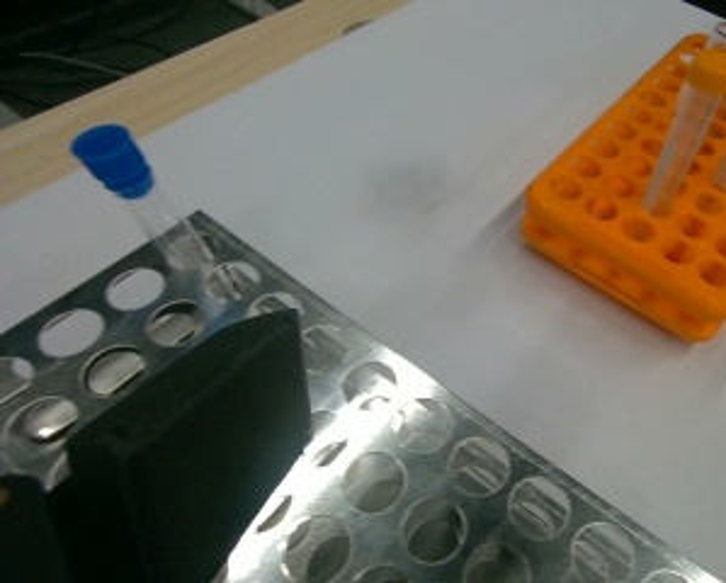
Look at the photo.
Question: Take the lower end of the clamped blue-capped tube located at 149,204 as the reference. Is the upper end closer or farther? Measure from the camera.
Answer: closer

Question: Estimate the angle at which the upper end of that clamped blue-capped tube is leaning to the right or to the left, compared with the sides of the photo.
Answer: to the left by 39 degrees

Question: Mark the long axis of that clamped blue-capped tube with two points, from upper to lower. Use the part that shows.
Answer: 89,130 and 201,269

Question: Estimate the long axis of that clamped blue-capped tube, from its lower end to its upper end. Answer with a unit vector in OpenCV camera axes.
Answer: (-0.16, -0.50, -0.85)

